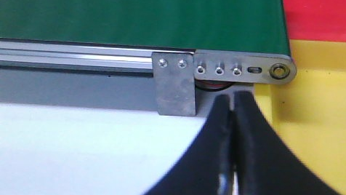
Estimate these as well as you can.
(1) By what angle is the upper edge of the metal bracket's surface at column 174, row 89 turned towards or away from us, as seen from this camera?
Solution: 44° towards us.
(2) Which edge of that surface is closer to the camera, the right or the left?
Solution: The right edge.
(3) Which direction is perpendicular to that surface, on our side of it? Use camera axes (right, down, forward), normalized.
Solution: (-0.19, 0.69, -0.70)
